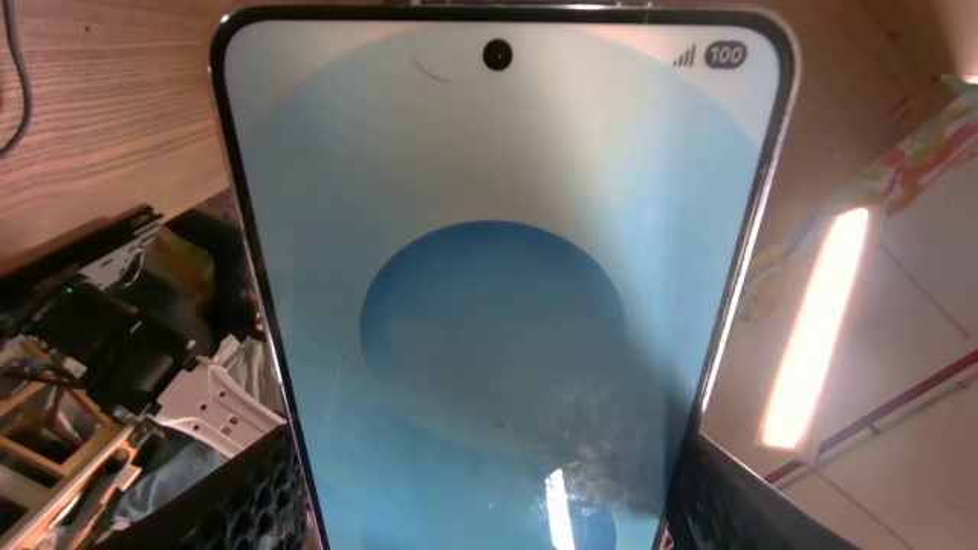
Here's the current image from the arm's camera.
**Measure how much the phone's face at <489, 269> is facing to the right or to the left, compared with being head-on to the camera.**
Left by 3 degrees

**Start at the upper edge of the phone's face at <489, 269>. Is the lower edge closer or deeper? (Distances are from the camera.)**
Deeper

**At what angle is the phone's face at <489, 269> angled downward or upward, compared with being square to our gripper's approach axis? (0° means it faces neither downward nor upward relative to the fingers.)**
0 degrees

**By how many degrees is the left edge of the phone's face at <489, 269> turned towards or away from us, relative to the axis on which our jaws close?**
Away by 3 degrees

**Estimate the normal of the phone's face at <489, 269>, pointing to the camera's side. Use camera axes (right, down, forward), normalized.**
x=-0.05, y=0.44, z=-0.90

